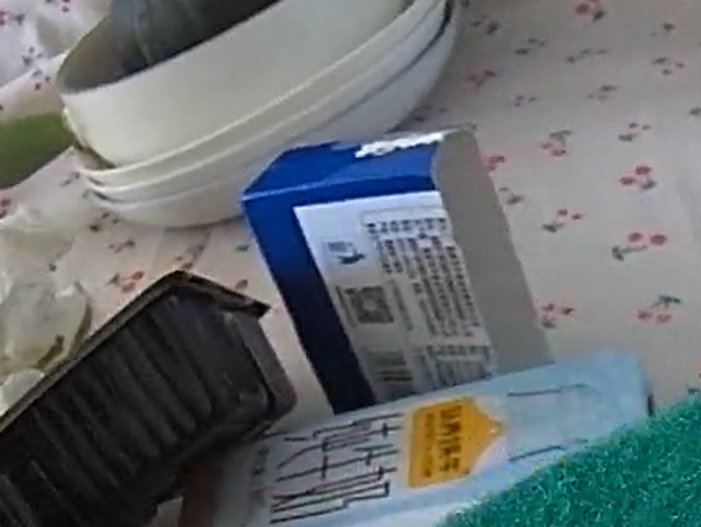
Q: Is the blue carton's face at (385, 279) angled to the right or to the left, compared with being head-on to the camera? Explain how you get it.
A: Normal (right, down, forward): [-0.43, 0.55, -0.72]
Result: to the left
